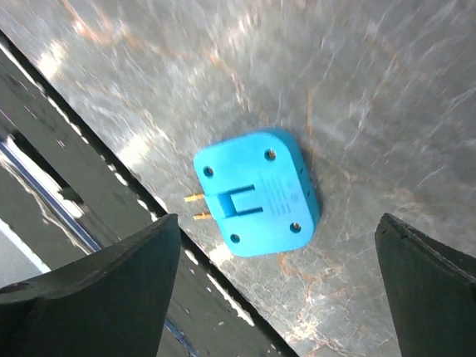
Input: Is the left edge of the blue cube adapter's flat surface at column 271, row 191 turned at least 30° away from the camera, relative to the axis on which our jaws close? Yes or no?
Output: no
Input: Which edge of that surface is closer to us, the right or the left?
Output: right
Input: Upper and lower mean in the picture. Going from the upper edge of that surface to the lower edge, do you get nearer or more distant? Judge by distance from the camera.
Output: more distant
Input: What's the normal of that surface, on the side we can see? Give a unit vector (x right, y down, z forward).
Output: (-0.37, 0.34, -0.86)
